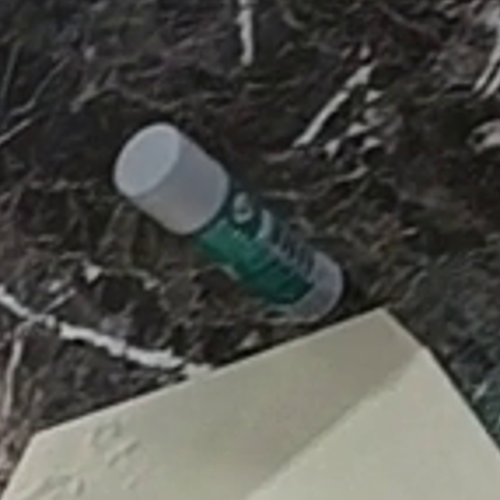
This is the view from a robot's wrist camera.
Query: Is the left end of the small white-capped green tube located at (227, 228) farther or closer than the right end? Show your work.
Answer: Ends: left (123, 144); right (331, 312)
Axis, right to left (right, down, forward): x=-0.57, y=-0.46, z=-0.68
Result: Closer
